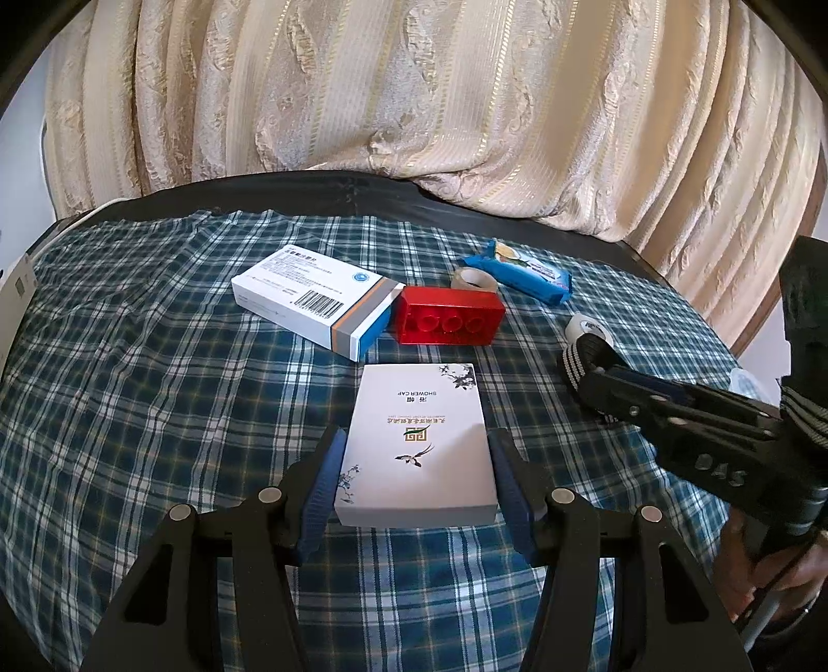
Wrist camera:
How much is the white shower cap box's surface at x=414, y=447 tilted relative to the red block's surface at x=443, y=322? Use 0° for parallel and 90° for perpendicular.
81°
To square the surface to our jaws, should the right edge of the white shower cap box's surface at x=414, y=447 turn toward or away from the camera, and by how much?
turn it away from the camera by 1°
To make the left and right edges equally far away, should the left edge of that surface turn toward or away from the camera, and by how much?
0°
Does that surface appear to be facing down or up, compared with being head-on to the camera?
up
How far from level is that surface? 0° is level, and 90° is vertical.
16°
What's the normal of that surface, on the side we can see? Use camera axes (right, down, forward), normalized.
[-0.01, -0.84, -0.54]
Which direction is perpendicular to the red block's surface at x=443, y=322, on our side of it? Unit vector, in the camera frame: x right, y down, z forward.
[0.19, 0.65, -0.74]
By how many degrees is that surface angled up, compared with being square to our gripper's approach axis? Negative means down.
-29
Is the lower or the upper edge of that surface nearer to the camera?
upper
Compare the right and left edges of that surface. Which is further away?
right
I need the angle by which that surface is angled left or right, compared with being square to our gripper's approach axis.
right by 12°
